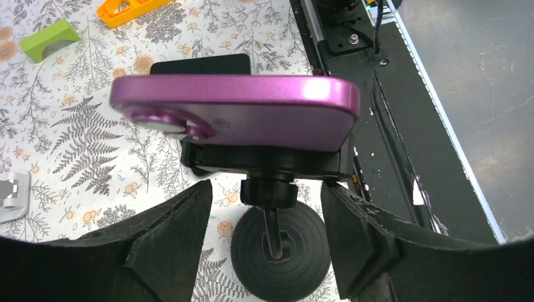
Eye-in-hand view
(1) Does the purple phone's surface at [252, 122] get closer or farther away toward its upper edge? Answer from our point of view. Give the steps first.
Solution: Normal (right, down, forward): x=-0.06, y=0.98, z=-0.17
Result: closer
